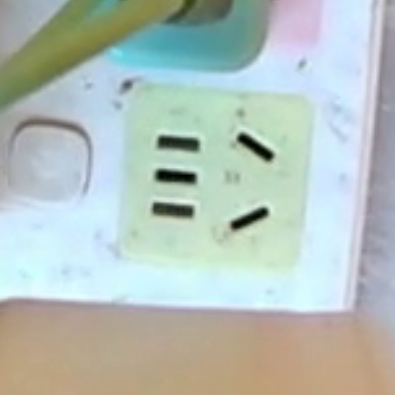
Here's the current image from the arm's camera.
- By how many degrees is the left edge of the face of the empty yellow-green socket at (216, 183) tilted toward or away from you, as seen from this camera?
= away from me by 7°
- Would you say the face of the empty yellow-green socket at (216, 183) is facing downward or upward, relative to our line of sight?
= downward
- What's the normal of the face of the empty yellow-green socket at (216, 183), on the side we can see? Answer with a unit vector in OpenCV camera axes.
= (-0.13, 0.16, -0.98)
